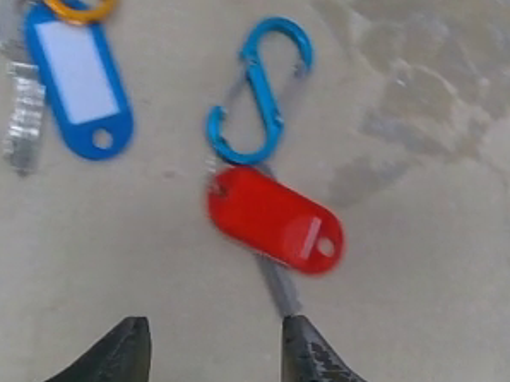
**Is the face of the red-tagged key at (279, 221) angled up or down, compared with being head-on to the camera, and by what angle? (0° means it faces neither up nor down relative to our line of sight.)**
3 deg up

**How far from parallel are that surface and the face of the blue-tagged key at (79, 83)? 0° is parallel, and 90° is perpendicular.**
3 deg

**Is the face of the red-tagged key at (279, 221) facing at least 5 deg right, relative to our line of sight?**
Yes

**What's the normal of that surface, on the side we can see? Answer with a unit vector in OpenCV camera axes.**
(0.40, -0.08, -0.91)

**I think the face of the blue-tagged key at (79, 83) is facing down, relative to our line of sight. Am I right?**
No

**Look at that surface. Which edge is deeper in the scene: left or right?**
Right

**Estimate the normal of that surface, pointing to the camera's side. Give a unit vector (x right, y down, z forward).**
(0.42, -0.13, -0.90)

